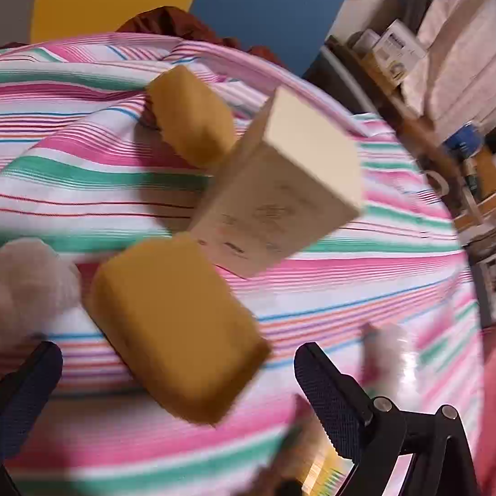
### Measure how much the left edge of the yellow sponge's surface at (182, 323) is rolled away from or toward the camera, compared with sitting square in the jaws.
23 degrees toward.

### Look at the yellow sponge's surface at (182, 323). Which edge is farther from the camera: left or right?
Right.

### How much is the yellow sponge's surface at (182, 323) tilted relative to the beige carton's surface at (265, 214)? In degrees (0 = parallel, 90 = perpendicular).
85 degrees.

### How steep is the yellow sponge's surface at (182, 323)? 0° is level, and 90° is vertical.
11 degrees.

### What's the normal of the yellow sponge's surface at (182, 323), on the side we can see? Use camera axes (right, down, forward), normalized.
x=0.61, y=-0.23, z=-0.75

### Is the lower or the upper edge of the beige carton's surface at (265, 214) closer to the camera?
Upper.

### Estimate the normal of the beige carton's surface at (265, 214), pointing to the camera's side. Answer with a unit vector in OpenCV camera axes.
x=-0.23, y=0.80, z=-0.56

